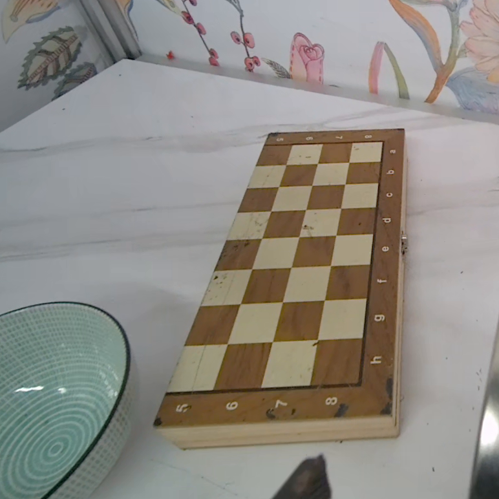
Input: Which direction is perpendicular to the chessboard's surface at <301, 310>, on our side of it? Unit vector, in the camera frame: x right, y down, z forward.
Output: x=-0.33, y=-0.67, z=-0.67
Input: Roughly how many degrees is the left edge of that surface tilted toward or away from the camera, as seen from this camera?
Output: 19 degrees away
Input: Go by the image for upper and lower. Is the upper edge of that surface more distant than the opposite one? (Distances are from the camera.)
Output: yes
